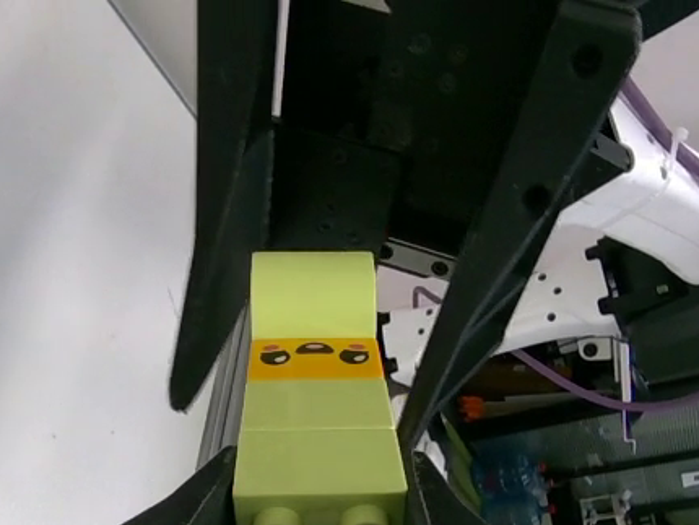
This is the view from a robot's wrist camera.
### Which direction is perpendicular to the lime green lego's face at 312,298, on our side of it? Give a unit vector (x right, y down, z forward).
x=0.06, y=-0.51, z=-0.86

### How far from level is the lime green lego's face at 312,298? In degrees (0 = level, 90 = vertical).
60°

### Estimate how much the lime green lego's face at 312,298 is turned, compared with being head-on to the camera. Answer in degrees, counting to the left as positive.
-1

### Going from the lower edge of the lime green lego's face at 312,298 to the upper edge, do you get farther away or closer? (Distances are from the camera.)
Farther away

